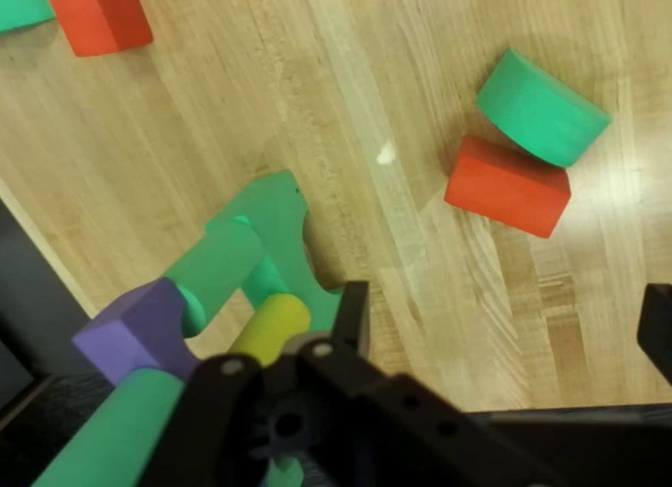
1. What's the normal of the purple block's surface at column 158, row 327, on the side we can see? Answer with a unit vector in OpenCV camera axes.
[0.85, -0.26, -0.45]
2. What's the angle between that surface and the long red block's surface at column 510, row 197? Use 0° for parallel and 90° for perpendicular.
87 degrees.
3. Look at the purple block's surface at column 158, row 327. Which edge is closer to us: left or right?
The left edge.
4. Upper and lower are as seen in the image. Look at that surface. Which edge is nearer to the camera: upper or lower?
The lower edge.
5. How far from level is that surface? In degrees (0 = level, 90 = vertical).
87 degrees.
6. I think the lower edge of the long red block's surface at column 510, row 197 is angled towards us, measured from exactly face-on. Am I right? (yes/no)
No.
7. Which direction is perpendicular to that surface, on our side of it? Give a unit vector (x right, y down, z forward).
[-0.32, 0.51, -0.80]
